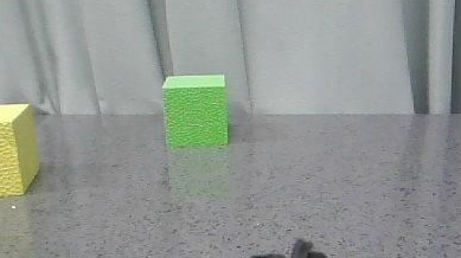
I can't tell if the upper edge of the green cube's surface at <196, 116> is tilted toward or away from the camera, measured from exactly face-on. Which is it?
Toward.
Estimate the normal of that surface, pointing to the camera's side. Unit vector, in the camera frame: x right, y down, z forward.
(0.03, 0.29, -0.96)
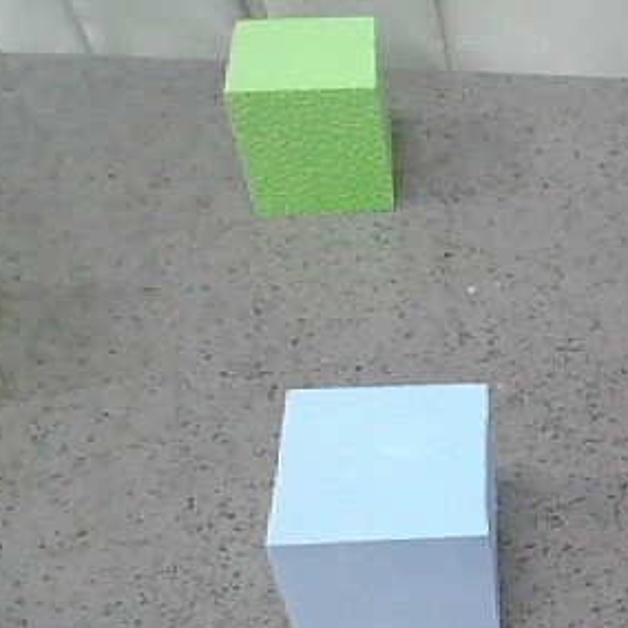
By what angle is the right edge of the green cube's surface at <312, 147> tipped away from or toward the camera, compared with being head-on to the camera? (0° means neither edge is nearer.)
Toward by 3°.
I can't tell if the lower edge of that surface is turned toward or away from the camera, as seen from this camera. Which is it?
Away.
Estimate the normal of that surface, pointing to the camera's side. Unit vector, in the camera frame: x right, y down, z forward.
(-0.03, 0.66, -0.75)
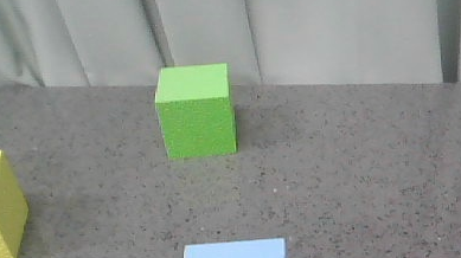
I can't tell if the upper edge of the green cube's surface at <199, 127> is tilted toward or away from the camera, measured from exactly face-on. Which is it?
Toward.
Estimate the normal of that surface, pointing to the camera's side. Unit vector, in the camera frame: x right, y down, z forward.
(0.03, 0.56, -0.83)
